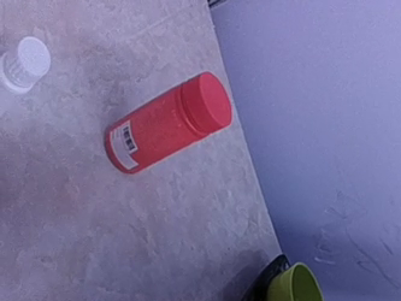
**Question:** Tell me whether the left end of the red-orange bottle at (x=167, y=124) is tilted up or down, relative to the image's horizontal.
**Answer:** Down

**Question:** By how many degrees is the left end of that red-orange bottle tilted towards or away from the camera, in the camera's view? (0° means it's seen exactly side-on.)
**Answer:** 29 deg away

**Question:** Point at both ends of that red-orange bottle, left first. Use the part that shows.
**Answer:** (x=110, y=160) and (x=226, y=92)

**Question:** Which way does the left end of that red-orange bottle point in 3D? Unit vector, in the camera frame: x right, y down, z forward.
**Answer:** [-0.81, 0.39, 0.44]

